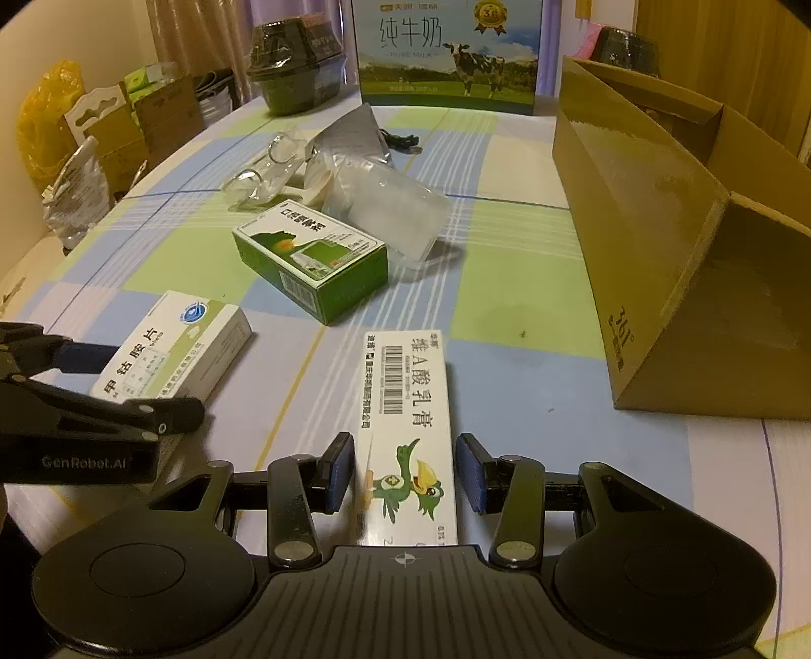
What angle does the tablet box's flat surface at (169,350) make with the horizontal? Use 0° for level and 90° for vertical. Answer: 3°.
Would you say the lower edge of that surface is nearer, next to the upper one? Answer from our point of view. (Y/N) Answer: Y
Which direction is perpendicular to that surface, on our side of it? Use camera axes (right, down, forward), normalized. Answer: (0.00, -0.67, -0.74)
